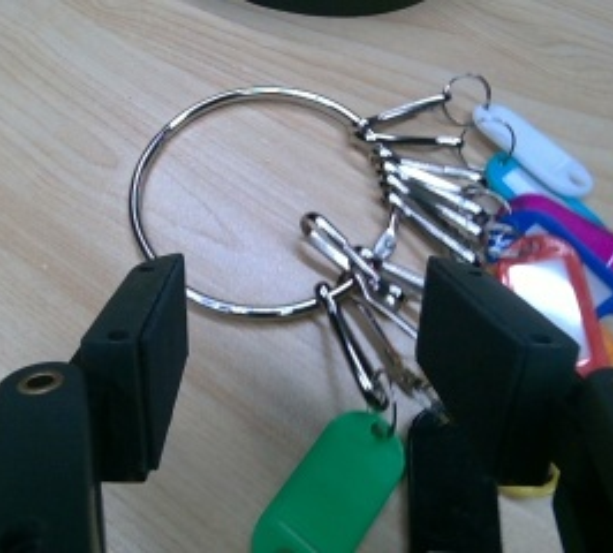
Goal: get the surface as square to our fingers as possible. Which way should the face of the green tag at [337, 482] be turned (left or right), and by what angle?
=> Turn it left by 5 degrees.
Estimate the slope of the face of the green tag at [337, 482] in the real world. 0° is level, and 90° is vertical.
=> 0 degrees.
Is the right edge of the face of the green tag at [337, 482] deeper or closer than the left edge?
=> Deeper.
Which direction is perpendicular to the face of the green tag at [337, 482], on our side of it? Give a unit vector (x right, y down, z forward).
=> [0.15, -0.44, -0.89]
